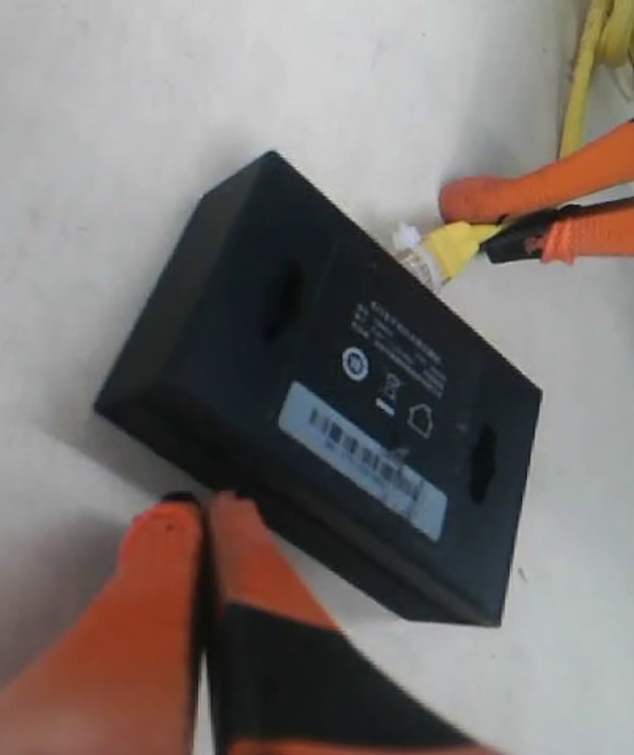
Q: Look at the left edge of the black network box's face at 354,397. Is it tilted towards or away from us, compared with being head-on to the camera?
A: Towards
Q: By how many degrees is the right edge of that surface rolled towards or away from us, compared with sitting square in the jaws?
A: 34° away
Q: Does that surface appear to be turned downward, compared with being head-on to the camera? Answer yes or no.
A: No
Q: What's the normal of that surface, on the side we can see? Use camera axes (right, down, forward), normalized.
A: (0.67, -0.21, -0.71)
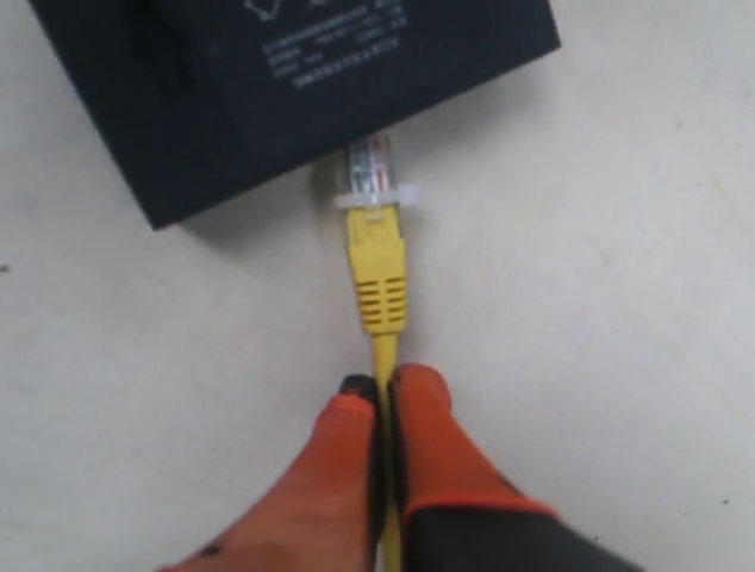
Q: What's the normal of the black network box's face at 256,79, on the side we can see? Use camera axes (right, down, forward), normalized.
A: (0.29, 0.24, -0.93)
